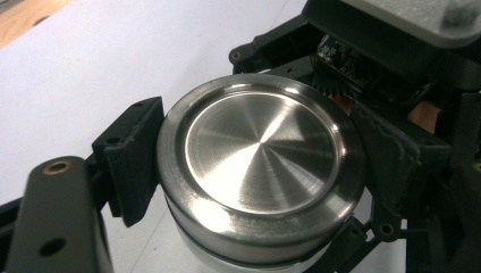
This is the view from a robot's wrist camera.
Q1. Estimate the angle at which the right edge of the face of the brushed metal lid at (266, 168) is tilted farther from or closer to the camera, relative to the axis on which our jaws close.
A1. 1 degree farther

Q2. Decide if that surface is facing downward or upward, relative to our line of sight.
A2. up

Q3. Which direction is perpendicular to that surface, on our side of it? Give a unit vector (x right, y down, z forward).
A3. [0.02, -0.55, -0.83]

